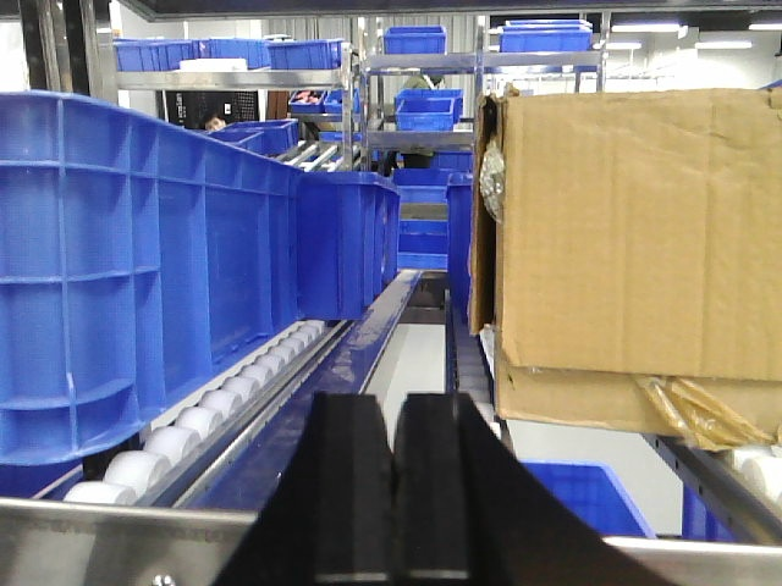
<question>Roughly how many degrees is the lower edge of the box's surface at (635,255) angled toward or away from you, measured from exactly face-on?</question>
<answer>away from me by 1°</answer>
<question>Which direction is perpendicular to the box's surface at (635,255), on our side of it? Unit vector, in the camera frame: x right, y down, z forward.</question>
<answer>(-0.20, 0.07, -0.98)</answer>
